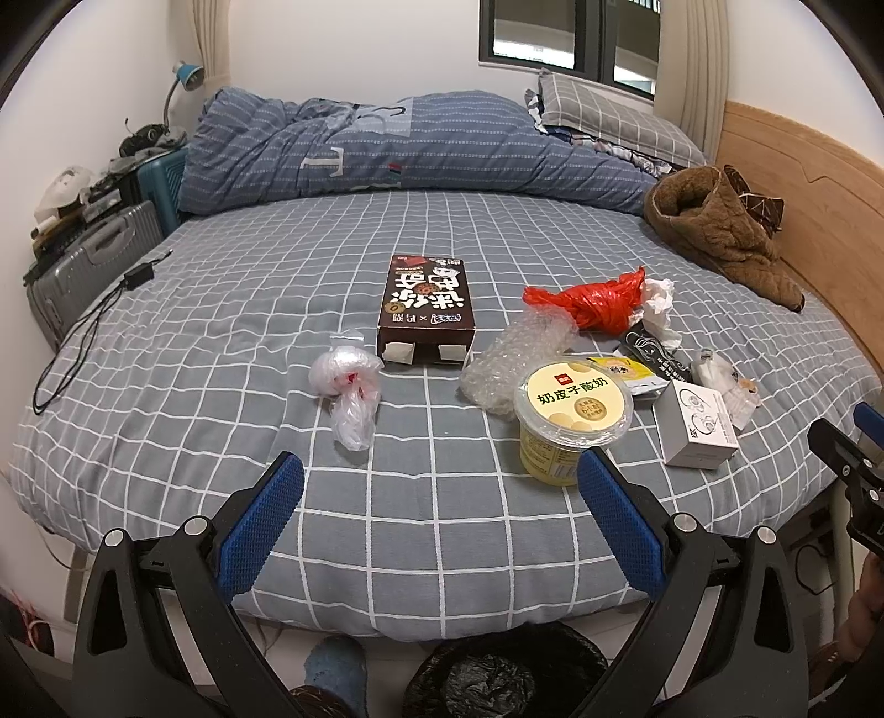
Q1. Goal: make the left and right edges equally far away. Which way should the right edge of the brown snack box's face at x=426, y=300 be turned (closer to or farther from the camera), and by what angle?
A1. turn it closer to the camera by 5°

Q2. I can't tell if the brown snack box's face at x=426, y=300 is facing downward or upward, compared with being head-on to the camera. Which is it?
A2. upward

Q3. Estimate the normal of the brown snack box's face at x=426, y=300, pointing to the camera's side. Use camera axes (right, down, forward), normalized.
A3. x=0.08, y=-0.73, z=-0.68

